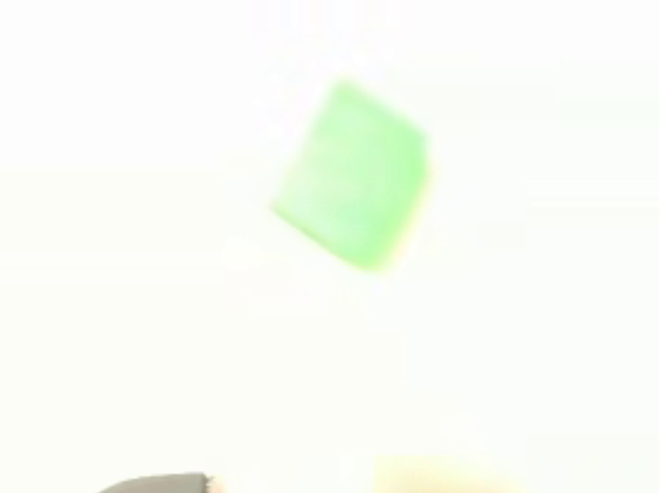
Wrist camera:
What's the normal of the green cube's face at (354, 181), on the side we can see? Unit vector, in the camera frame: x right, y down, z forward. (-0.01, -0.01, -1.00)
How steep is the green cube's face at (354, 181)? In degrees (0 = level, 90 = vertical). 0 degrees
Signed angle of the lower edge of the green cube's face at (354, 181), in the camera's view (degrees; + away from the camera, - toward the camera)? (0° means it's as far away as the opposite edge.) -4
